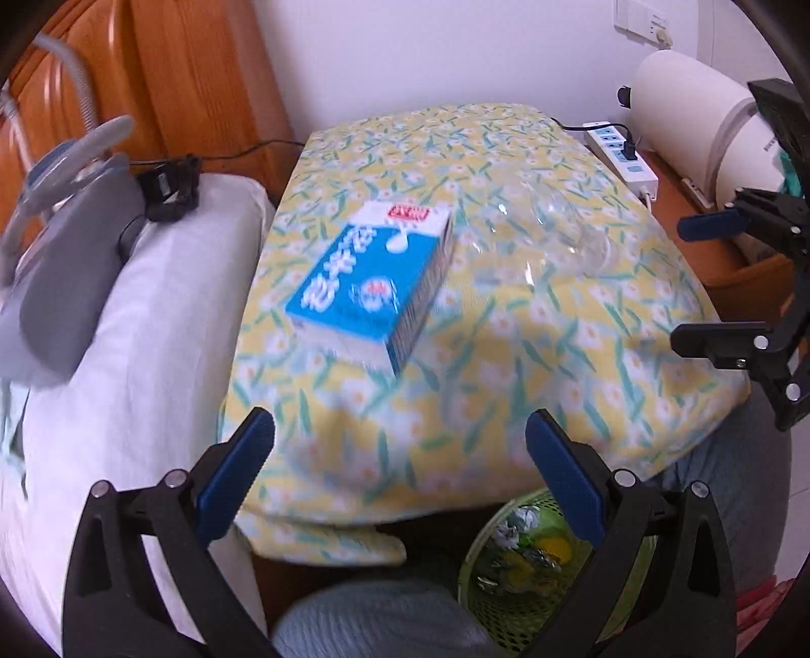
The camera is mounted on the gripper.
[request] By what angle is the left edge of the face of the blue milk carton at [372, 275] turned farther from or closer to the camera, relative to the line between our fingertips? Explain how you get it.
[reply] Normal (right, down, forward): (-0.09, -0.54, -0.84)
Line between the fingertips: (1.00, 0.01, 0.03)
Result: 7 degrees farther.
